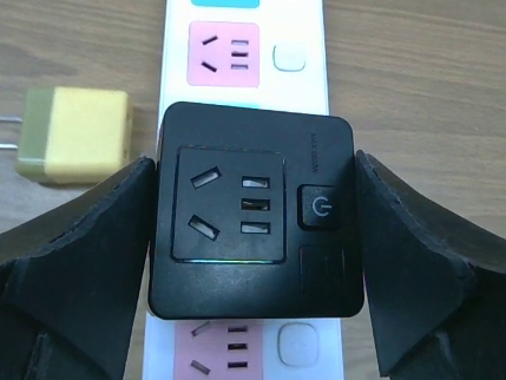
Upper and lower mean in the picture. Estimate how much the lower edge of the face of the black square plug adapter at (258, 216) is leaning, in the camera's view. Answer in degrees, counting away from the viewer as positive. -6
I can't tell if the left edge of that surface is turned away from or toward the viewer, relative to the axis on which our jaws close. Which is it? Toward.
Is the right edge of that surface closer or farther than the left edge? Farther.
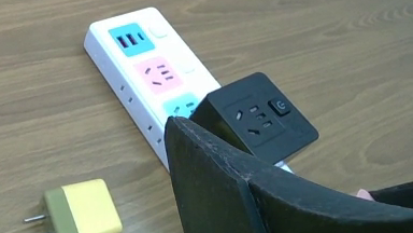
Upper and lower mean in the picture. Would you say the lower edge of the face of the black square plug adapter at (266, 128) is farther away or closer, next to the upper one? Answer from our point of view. Closer.
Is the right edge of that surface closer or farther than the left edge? Farther.
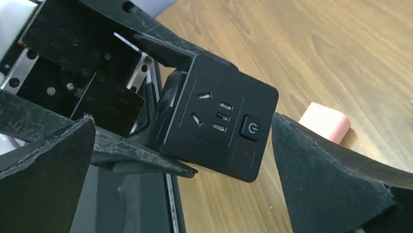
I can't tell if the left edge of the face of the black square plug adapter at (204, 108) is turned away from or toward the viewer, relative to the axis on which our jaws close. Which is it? Toward.
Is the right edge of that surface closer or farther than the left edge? Farther.
